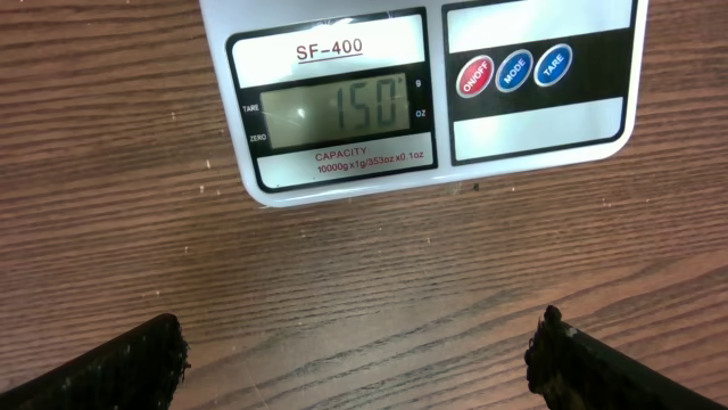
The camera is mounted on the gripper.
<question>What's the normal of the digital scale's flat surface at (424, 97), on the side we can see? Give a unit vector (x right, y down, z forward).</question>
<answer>[0.06, 0.32, -0.94]</answer>
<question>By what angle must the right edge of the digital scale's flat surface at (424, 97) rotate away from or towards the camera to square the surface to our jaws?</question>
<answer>Turn it 4 deg towards the camera</answer>
